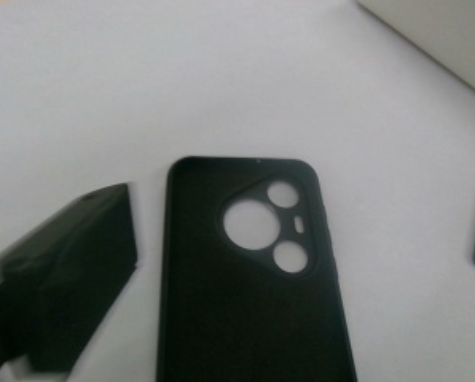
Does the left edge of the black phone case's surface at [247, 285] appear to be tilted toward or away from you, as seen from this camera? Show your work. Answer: Normal (right, down, forward): [0.12, -0.54, -0.84]
Result: Toward me
